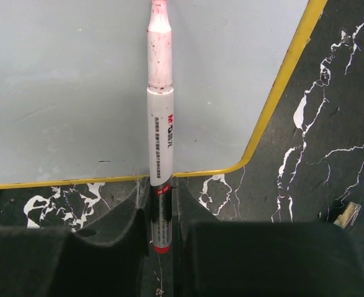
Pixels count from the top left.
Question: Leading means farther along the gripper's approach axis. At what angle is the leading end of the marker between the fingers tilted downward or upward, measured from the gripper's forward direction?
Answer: 73° upward

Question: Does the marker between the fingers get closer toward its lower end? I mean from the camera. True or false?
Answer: false

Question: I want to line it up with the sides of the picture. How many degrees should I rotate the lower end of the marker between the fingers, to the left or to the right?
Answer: turn it 1° to the left

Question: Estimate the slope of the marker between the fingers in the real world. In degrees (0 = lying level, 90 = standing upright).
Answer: 28°

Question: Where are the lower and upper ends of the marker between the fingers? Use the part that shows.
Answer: (163, 253) and (158, 0)

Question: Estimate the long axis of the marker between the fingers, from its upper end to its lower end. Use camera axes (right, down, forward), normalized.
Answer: x=-0.02, y=0.85, z=0.53

